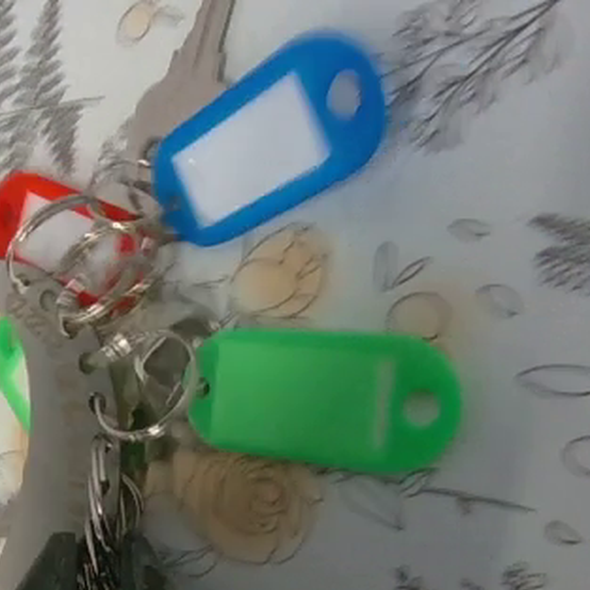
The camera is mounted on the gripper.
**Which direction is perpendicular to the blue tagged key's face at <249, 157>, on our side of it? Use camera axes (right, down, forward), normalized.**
x=-0.45, y=0.05, z=-0.89

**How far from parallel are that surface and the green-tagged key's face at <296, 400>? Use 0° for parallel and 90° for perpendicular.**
11 degrees

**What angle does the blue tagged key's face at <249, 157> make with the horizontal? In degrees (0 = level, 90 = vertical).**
12 degrees

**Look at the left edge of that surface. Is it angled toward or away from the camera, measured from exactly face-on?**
away

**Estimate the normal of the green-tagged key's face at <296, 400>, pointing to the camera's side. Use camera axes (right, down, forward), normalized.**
x=-0.41, y=-0.13, z=-0.90

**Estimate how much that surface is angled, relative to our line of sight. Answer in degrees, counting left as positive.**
24

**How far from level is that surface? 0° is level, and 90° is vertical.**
2 degrees

